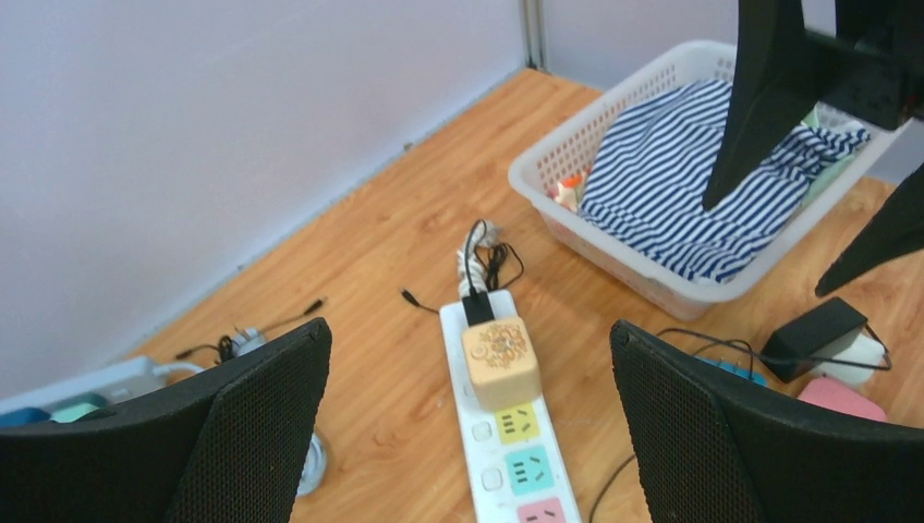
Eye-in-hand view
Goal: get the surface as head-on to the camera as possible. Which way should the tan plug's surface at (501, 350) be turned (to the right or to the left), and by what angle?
Turn it 8 deg right
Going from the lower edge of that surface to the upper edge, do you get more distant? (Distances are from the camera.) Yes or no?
Yes
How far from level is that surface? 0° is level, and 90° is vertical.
1 deg
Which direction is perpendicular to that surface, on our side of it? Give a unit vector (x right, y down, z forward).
[-0.19, -0.64, -0.75]
